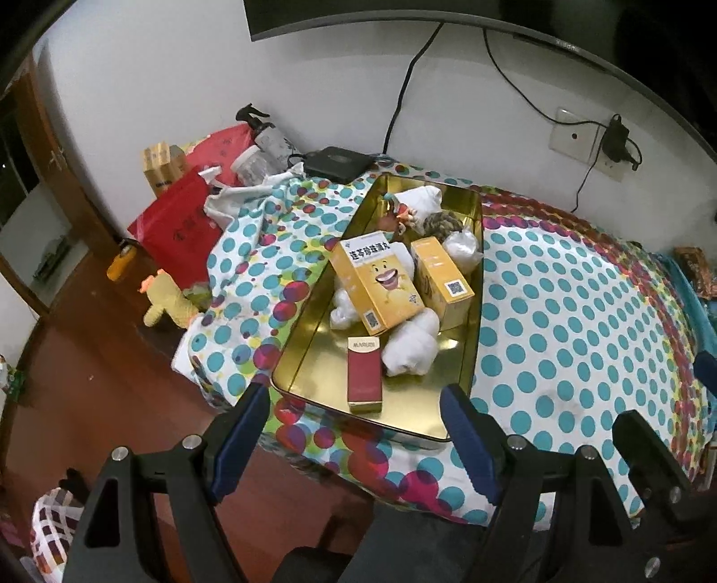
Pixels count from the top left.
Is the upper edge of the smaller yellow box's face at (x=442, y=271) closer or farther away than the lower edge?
Farther away
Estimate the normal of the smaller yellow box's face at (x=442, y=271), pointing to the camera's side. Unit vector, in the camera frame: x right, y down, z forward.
(-0.12, -0.60, -0.79)
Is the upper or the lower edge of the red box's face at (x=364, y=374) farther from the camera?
The upper edge
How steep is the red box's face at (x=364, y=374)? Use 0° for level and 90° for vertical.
1 degree
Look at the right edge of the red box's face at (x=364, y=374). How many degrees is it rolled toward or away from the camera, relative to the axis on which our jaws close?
6 degrees toward the camera
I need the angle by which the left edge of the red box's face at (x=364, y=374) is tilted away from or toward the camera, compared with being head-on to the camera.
4 degrees away from the camera
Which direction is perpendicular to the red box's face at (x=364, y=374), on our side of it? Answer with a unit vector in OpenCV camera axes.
(-0.08, -0.61, -0.79)
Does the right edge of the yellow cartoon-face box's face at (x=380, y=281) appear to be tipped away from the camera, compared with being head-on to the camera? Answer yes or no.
Yes
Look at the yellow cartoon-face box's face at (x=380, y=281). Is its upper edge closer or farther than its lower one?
Farther
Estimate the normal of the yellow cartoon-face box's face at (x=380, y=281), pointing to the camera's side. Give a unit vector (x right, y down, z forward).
(0.44, -0.36, -0.82)
